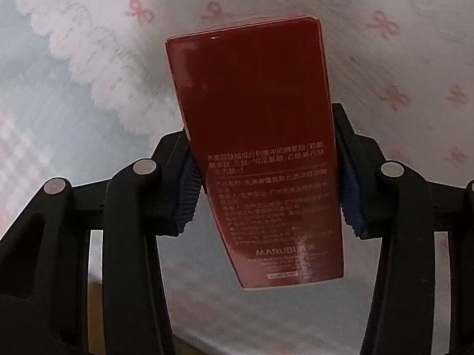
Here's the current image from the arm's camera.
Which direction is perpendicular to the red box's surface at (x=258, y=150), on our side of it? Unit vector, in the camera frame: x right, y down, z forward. [-0.10, 0.52, -0.85]
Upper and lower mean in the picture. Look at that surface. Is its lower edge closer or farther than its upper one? farther
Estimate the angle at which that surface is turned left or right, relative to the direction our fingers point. left by 1 degree
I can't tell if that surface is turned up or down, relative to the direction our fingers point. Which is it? up
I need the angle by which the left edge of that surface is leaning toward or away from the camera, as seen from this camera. away from the camera by 2 degrees
